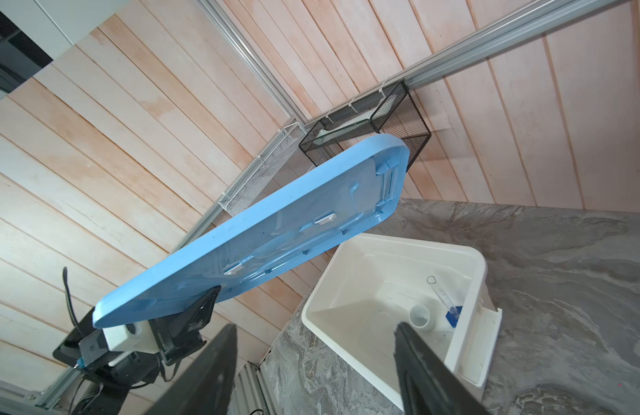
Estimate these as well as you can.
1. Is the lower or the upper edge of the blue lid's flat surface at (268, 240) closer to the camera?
upper
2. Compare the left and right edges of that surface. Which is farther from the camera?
right
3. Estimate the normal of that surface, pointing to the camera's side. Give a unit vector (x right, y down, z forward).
(0.41, 0.85, -0.34)
